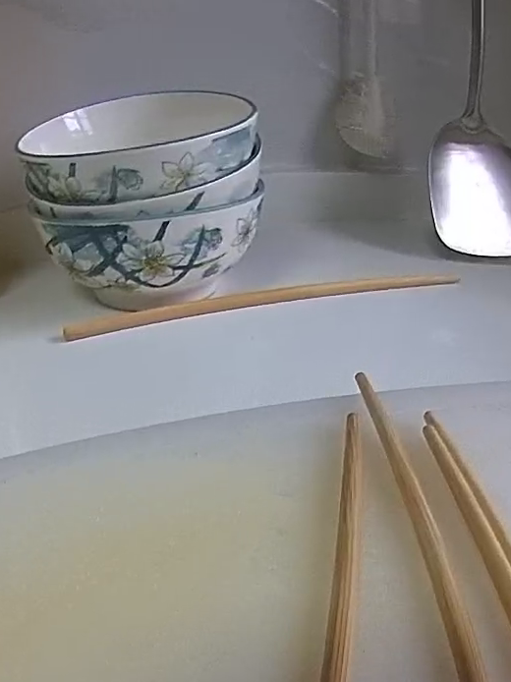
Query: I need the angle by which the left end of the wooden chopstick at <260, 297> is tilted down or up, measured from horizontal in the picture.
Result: 8 degrees down.
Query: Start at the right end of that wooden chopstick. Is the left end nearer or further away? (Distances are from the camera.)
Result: Nearer.
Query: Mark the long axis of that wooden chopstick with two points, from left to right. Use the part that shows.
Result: <62, 336> and <459, 279>
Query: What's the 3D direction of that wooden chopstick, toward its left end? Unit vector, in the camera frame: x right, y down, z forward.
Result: (-0.92, 0.18, -0.36)
